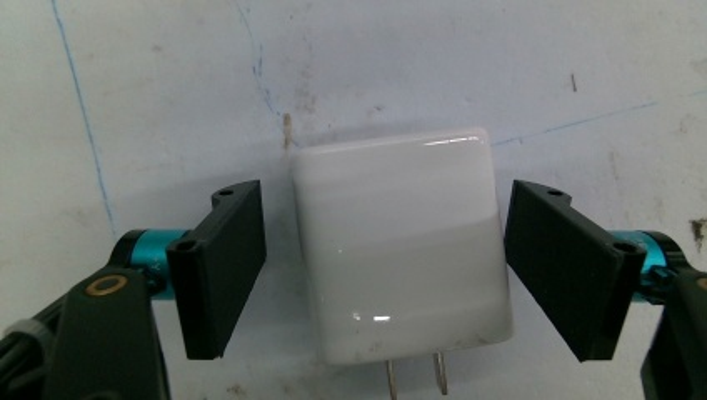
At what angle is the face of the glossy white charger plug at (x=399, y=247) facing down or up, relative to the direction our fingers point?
Up by 19°.

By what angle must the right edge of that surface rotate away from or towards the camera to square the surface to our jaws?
Turn it towards the camera by 1°.

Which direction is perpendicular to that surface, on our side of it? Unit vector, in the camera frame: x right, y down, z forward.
[0.01, -0.03, -1.00]

